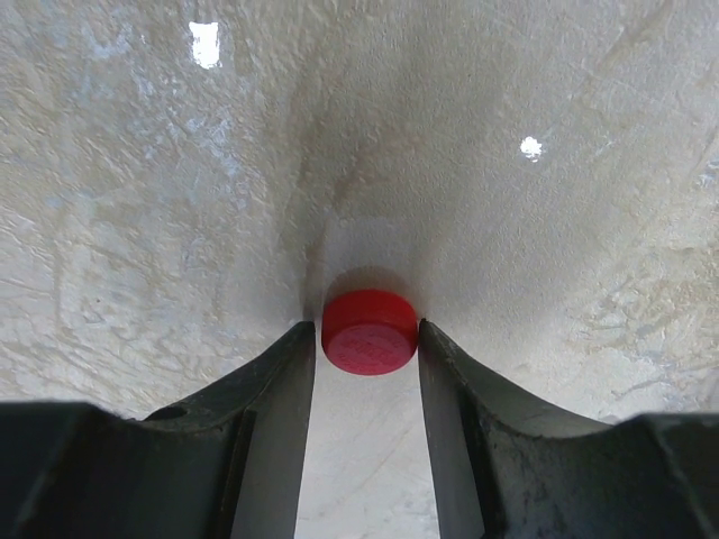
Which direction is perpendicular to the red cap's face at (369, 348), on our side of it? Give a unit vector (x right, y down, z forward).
(0.00, 0.67, -0.75)
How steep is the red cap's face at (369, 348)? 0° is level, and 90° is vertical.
1 deg
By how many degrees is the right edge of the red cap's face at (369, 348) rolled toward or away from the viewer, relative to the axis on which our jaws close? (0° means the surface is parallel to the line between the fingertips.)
away by 1 deg
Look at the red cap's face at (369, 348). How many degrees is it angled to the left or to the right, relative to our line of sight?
right by 2 deg
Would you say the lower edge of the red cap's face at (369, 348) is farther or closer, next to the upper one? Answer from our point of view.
farther
